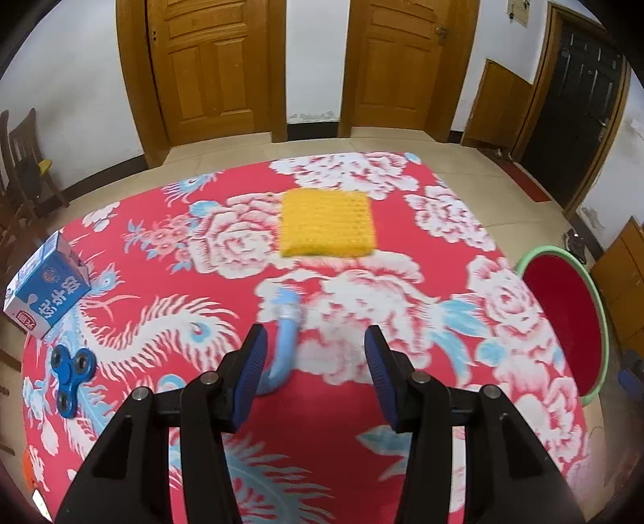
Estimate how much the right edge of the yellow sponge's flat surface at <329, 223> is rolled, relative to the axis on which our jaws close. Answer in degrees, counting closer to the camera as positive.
-2
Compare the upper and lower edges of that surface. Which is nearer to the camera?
Lower
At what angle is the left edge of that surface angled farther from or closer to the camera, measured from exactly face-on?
7 degrees closer
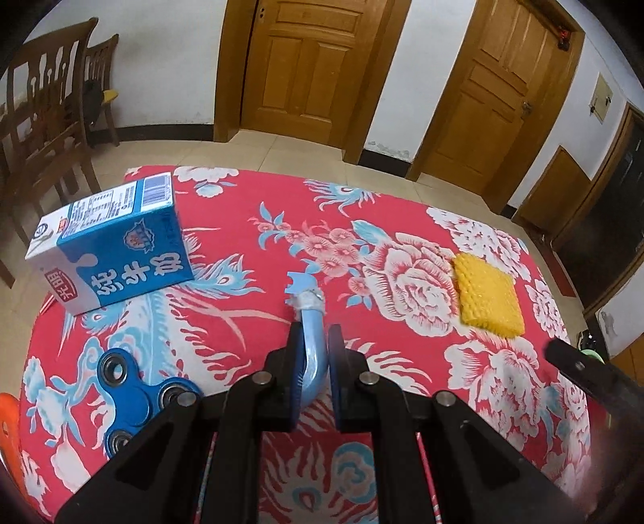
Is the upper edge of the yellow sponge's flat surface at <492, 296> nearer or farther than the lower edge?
Farther
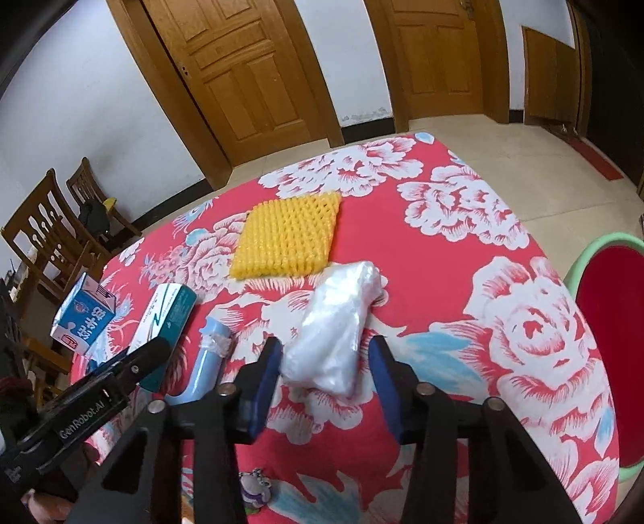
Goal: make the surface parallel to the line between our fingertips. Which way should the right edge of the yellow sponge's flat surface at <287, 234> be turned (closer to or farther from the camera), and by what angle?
Turn it 16 degrees farther from the camera
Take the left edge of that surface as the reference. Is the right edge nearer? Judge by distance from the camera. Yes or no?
Yes
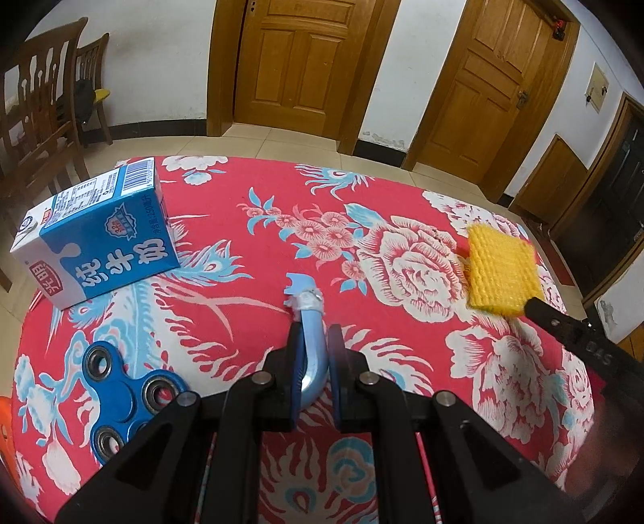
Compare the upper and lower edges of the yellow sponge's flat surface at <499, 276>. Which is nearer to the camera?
Lower
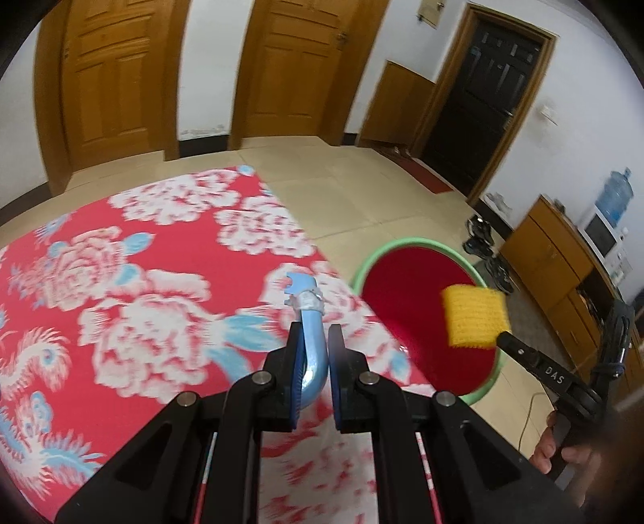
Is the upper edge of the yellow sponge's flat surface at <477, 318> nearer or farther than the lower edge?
Farther
